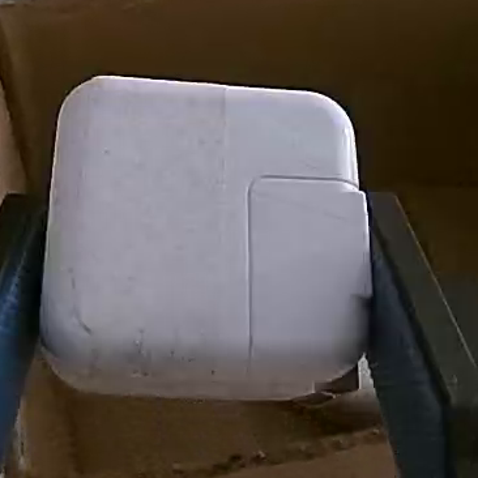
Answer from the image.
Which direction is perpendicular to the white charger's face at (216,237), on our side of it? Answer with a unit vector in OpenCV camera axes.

[0.15, -0.26, -0.95]

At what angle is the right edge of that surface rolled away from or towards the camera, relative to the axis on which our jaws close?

away by 5 degrees

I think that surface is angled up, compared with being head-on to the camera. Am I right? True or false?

true

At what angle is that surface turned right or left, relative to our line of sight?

right by 8 degrees

